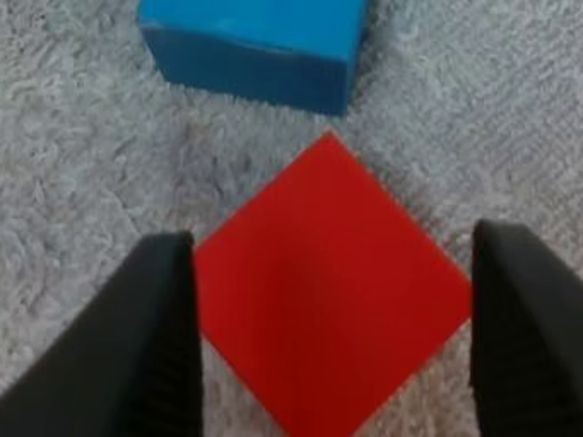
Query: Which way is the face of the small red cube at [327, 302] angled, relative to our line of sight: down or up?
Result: Up
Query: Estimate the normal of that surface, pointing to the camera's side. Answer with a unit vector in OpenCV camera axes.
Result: x=-0.06, y=-0.22, z=-0.97
